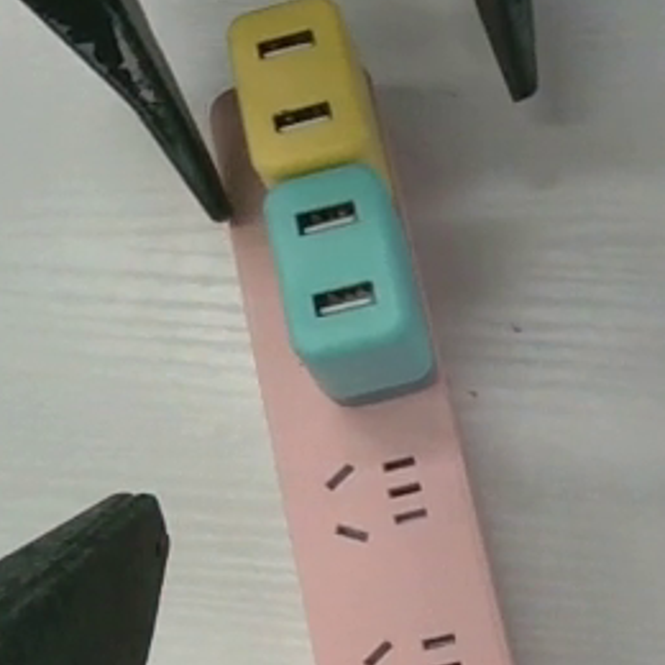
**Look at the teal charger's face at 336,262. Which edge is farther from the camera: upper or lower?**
Upper.

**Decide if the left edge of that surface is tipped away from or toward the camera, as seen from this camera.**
Away.

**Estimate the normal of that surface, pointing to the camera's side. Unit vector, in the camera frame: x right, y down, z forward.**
(-0.20, -0.28, -0.94)

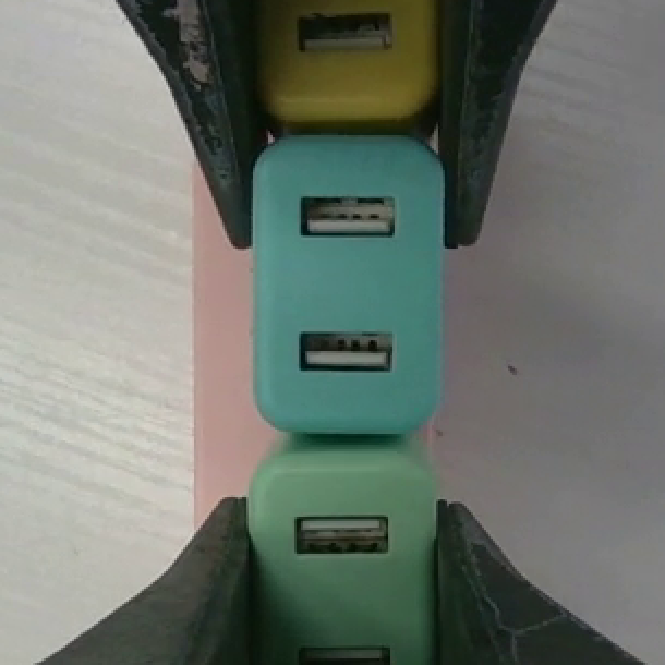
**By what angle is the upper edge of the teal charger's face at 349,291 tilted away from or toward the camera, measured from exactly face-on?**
Away by 4 degrees.

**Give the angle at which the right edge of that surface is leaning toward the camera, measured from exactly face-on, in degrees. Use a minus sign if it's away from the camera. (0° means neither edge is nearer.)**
-1

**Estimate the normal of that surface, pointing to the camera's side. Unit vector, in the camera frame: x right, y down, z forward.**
(-0.01, -0.02, -1.00)

